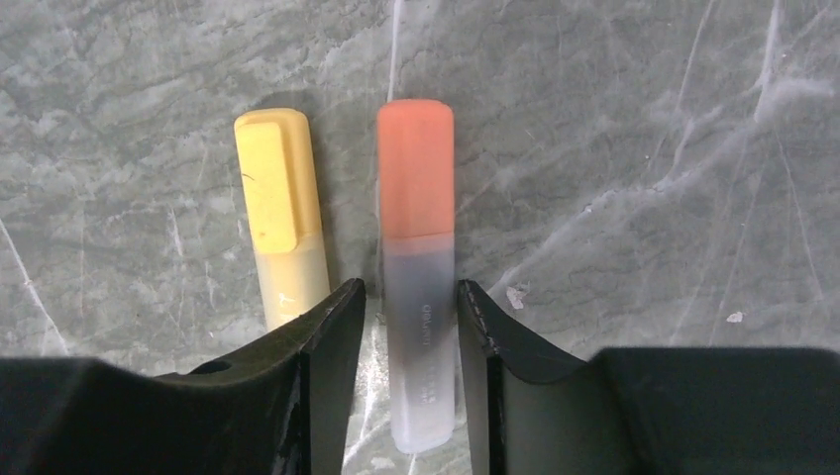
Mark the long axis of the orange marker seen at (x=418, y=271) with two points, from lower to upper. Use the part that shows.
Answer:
(x=423, y=452) and (x=413, y=100)
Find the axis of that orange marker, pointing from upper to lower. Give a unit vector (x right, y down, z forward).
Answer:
x=0.02, y=0.97, z=0.23
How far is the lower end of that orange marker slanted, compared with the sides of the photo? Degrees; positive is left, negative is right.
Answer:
-1
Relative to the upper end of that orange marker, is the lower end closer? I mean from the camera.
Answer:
no
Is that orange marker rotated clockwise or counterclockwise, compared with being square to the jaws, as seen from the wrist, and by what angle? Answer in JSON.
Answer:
{"direction": "counterclockwise", "degrees": 1}
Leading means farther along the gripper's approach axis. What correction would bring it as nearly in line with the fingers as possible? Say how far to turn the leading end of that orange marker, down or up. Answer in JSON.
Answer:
{"turn": "down", "degrees": 54}
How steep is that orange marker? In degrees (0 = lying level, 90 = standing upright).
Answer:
2°
